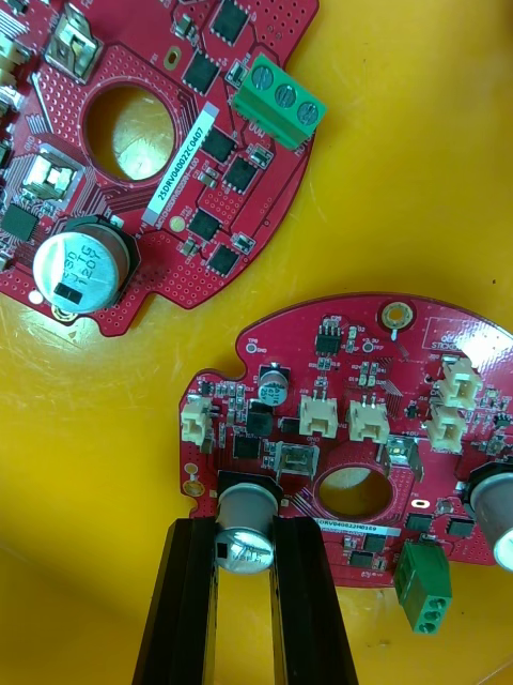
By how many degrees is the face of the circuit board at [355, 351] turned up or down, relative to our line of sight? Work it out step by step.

Normal (right, down, forward): x=-0.06, y=0.47, z=-0.88
Result: Down by 30°.

